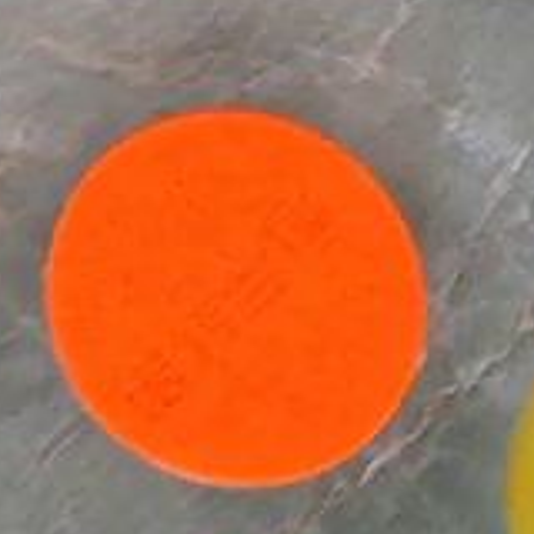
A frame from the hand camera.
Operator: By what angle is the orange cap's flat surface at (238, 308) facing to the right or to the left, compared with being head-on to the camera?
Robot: 1° to the left.
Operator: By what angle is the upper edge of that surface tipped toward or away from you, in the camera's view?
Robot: 7° toward me.
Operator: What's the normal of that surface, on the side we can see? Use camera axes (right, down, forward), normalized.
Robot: (0.00, 0.09, -1.00)
